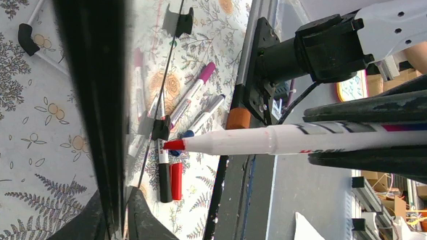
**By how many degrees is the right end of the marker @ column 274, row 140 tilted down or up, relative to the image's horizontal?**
Up by 3 degrees.

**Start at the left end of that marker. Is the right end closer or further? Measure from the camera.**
Further.

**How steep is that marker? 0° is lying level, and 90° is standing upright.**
42 degrees.

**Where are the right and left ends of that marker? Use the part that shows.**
column 426, row 132 and column 164, row 146

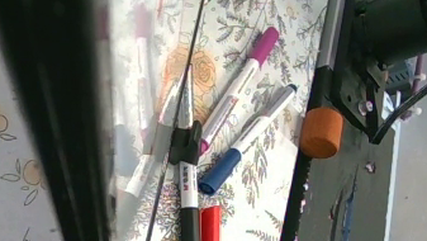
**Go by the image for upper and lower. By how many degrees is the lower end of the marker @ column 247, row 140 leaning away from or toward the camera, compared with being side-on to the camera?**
Toward the camera by 50 degrees.

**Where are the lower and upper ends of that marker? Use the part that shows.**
column 202, row 192 and column 294, row 85

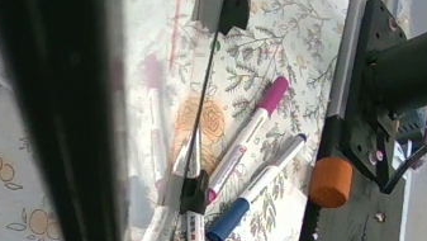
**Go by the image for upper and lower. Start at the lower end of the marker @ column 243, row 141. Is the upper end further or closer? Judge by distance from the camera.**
Further.

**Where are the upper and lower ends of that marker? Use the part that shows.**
column 284, row 78 and column 204, row 200

